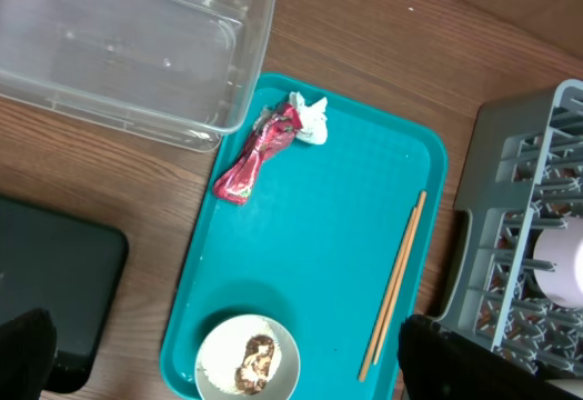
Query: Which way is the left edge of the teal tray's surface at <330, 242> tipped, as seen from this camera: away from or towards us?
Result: towards us
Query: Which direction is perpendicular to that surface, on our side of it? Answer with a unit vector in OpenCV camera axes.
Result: x=0.32, y=-0.04, z=-0.95
